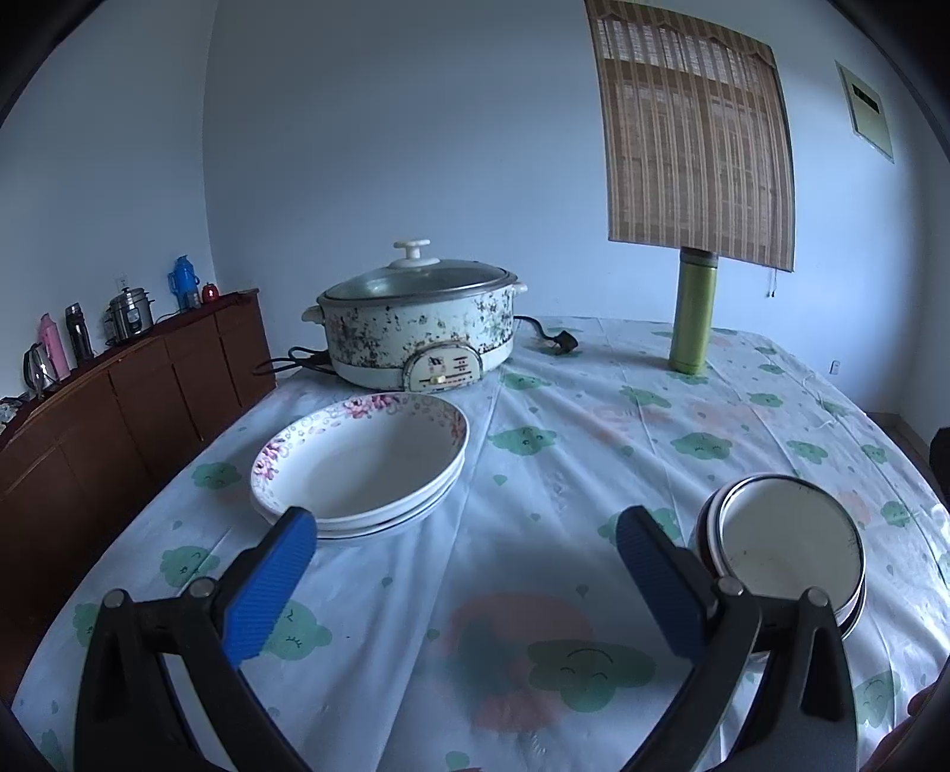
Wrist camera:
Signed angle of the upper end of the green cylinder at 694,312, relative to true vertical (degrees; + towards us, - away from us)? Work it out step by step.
Ends: upper 700,250; lower 684,373
Axis, lower to upper (right, down, forward): (-0.03, -0.91, -0.42)
Up: (-0.03, -0.90, -0.43)
Result: -1
